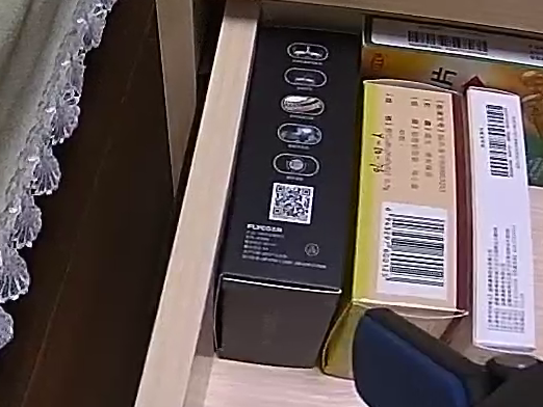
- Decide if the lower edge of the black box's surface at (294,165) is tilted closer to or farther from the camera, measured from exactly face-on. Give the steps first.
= Normal (right, down, forward): (0.08, -0.51, -0.86)
Result: closer
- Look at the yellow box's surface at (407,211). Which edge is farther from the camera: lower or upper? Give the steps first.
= Normal (right, down, forward): (0.09, -0.51, -0.85)
Result: upper
